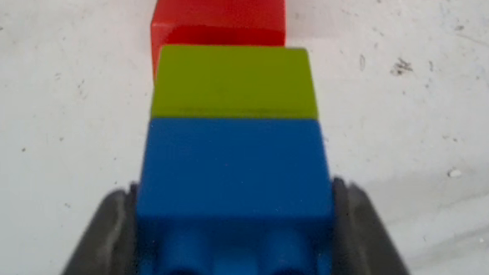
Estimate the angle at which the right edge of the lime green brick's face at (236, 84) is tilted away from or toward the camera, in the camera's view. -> 1° away
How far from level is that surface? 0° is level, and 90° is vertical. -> 88°
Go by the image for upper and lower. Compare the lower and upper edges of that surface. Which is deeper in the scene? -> upper
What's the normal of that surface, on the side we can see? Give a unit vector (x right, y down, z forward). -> (0.02, -0.67, -0.74)
